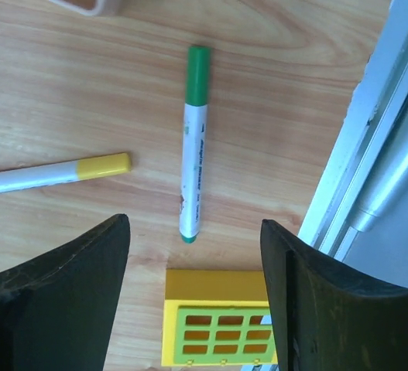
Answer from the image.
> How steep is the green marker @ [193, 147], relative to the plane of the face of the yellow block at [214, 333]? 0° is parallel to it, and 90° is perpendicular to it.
0 degrees.
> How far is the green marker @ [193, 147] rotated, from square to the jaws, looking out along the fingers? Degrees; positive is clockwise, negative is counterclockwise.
5
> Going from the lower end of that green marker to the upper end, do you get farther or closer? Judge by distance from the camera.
Closer.
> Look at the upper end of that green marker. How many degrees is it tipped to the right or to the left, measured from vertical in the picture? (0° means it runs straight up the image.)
Right by 3 degrees.
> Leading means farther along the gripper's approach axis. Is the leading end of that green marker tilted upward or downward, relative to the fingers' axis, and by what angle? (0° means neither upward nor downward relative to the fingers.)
Up by 63 degrees.
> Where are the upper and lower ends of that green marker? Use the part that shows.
[199, 46] and [188, 243]
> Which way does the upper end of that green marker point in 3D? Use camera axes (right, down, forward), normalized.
(0.07, -0.91, -0.41)
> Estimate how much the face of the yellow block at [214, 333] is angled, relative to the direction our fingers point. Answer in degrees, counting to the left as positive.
-7
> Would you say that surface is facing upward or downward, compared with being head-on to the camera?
Down.
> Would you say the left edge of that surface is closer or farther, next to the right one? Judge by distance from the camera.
Closer.
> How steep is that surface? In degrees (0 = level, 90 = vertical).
2 degrees.
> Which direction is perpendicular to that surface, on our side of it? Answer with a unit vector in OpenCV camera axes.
(0.09, 0.41, -0.91)
